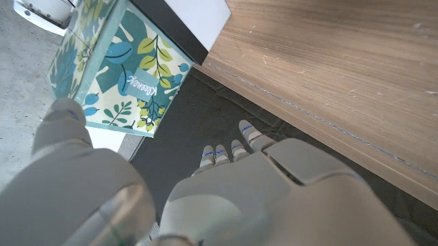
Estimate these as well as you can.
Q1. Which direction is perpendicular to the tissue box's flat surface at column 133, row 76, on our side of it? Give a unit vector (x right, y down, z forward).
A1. x=0.72, y=0.50, z=-0.48

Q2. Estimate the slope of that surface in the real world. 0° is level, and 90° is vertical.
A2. 89 degrees

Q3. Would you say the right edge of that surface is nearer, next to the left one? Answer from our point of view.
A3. no

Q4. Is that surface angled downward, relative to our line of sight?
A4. yes

